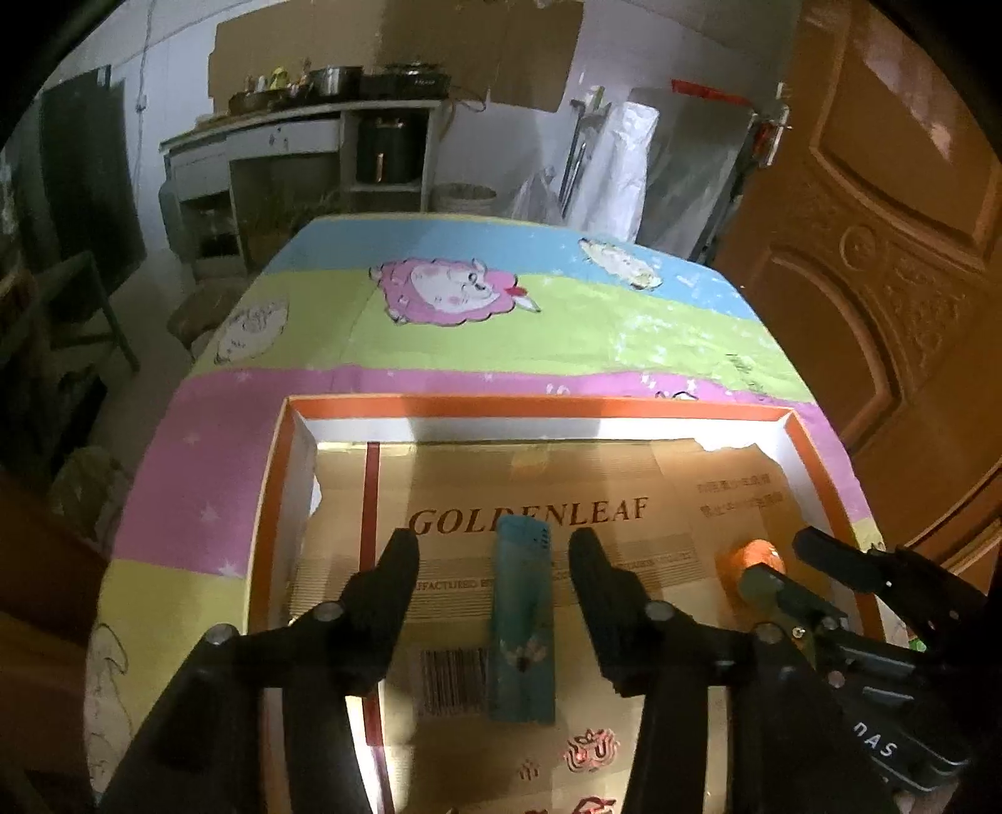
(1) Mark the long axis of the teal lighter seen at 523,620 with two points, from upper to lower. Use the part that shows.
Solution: 525,514 and 520,725
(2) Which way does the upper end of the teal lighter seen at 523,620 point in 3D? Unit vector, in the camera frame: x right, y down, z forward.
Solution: x=0.04, y=-0.77, z=0.64
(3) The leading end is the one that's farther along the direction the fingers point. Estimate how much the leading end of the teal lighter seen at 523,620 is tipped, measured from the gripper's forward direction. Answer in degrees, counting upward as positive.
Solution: 40
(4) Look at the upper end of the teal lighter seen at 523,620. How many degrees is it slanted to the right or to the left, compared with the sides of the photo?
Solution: To the right by 1°
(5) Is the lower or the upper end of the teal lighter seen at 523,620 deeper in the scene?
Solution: The upper end
